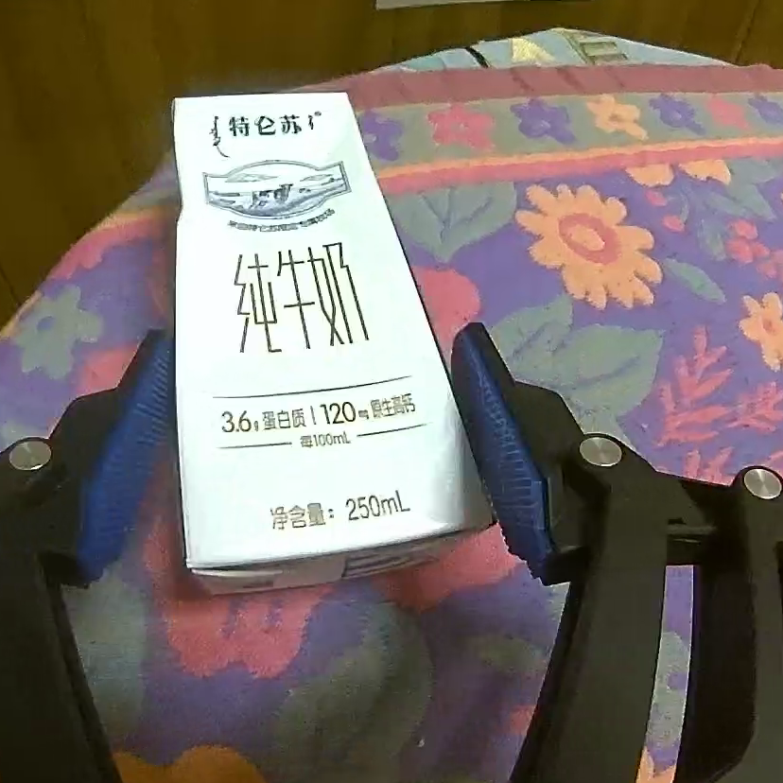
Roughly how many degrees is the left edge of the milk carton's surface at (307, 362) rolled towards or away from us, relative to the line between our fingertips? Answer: towards by 2°
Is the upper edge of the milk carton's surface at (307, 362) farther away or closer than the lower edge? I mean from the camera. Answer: farther away
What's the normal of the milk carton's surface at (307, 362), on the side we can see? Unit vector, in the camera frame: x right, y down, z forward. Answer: x=0.15, y=-0.47, z=-0.87
